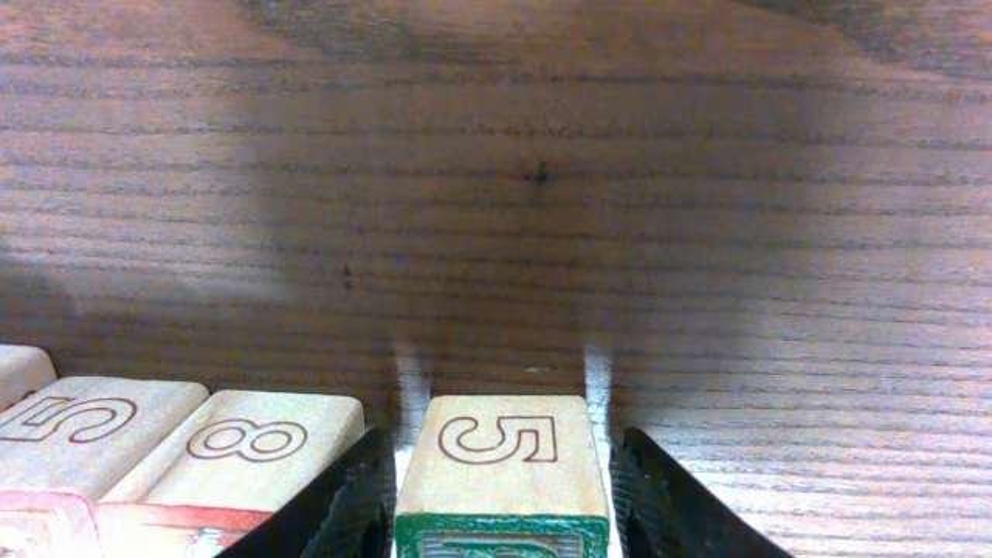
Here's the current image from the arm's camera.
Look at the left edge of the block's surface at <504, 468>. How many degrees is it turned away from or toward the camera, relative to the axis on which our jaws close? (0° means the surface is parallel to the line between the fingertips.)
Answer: away from the camera by 1°
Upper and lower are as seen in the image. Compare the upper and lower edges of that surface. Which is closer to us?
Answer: the lower edge
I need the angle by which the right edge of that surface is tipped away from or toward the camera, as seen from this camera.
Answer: 0°
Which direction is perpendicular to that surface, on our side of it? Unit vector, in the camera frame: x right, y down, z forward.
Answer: [-0.01, -0.93, -0.36]
